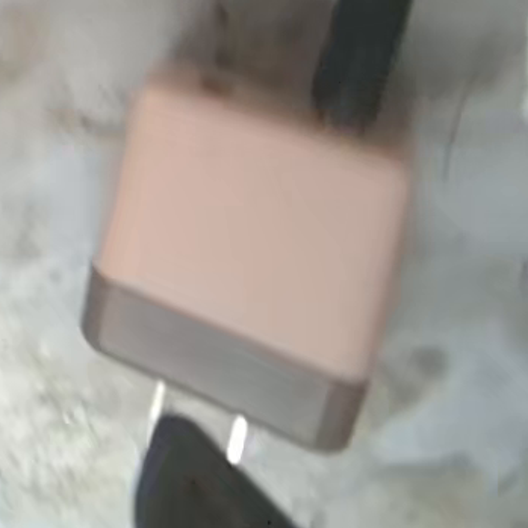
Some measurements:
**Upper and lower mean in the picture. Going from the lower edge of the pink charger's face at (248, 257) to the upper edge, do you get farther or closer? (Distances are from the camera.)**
closer

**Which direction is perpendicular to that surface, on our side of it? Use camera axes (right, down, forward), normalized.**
[-0.10, 0.31, -0.95]

